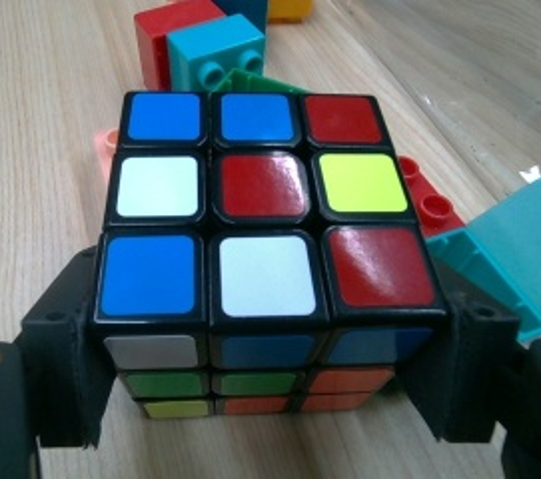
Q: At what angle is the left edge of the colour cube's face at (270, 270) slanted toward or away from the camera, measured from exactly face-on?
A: Toward the camera by 8 degrees
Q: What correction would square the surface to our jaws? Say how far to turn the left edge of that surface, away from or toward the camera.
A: 0 degrees
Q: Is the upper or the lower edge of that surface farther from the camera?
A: The upper edge
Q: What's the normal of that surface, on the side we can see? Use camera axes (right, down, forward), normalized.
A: [0.11, -0.54, -0.84]
